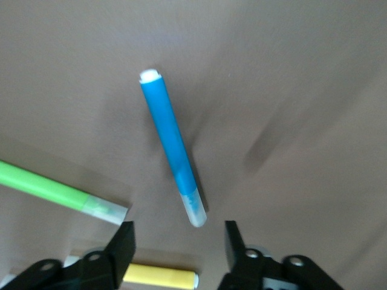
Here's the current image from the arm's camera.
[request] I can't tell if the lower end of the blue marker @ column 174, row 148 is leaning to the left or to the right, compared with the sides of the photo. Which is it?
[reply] Right.
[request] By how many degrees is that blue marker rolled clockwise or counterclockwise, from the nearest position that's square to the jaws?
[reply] 15 degrees CCW.
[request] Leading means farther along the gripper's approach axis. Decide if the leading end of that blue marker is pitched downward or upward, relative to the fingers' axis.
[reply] Down.
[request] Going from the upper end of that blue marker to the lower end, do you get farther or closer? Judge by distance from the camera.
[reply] Farther.
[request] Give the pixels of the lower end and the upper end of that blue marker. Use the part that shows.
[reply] column 200, row 226 and column 148, row 69
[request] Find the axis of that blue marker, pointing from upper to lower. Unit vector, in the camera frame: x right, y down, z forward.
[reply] x=0.26, y=0.87, z=0.43
